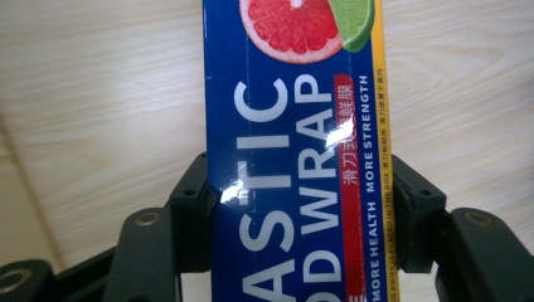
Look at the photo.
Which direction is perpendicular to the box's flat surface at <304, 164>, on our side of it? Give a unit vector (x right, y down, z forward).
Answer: (0.00, -0.09, -1.00)
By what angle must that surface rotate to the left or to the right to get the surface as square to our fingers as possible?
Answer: 0°
